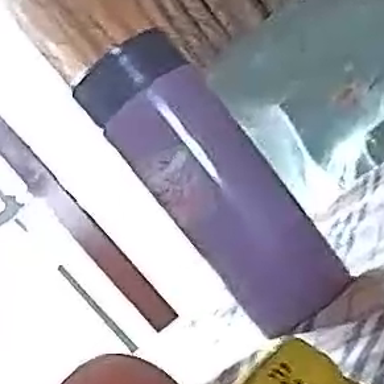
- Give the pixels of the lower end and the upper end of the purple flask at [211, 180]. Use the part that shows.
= [312, 314] and [110, 50]
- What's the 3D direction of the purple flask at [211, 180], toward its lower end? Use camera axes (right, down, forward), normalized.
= (0.60, 0.80, -0.07)
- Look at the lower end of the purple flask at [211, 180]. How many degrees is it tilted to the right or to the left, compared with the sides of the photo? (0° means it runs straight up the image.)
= Right by 37°.
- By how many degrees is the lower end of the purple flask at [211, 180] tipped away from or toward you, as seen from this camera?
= Toward by 4°.
